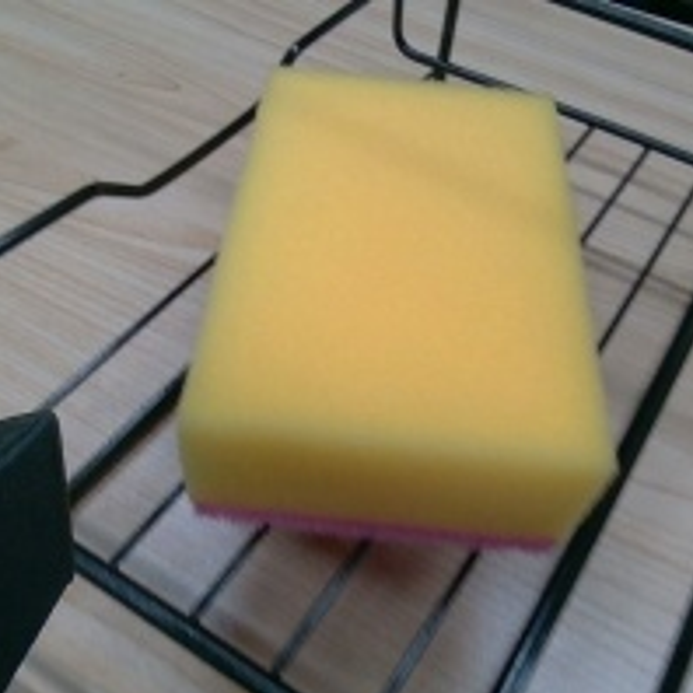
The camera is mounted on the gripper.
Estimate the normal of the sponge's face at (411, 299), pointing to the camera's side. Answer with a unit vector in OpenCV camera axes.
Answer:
(0.06, -0.66, -0.75)
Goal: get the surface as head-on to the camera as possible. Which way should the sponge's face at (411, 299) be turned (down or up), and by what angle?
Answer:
turn it 45 degrees down
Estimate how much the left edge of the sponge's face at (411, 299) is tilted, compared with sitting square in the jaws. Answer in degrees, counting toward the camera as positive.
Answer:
3
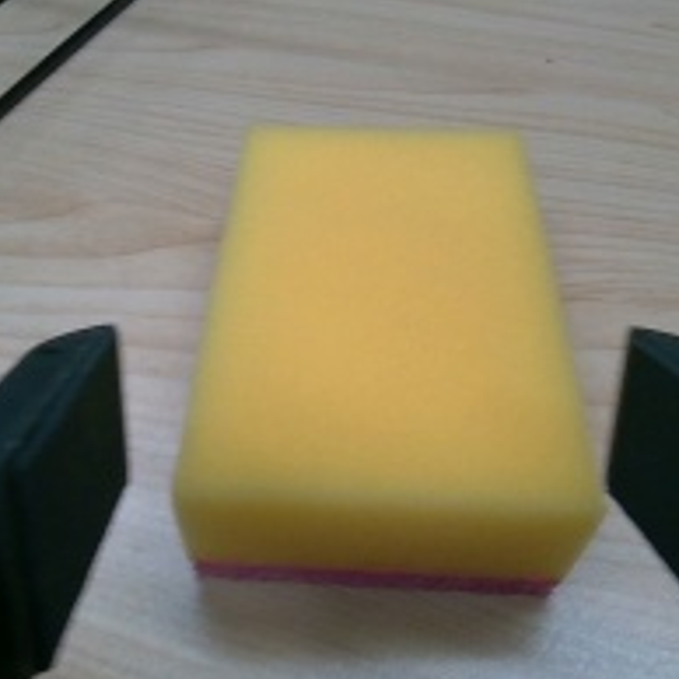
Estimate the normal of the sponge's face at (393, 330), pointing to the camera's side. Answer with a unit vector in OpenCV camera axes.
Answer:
(0.02, -0.67, -0.74)
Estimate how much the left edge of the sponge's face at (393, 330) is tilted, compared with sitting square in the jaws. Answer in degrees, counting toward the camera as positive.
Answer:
-1
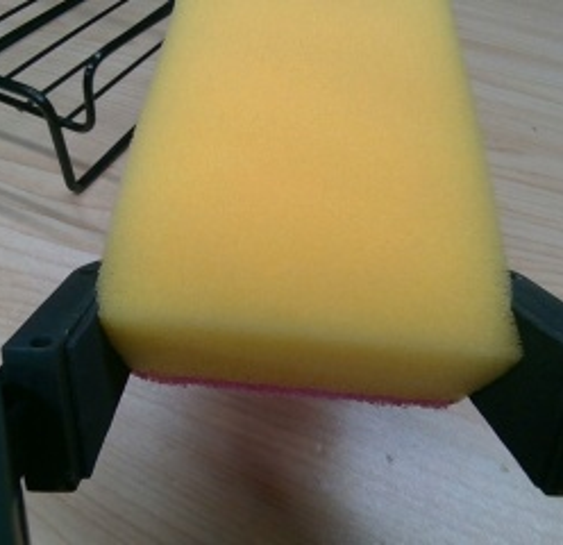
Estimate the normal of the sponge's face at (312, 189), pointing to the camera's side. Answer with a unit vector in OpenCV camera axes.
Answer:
(0.08, -0.44, -0.90)
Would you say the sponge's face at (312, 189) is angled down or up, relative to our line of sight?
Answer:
up
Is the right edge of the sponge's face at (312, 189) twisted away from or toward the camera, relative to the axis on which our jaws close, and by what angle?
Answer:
1 degree away
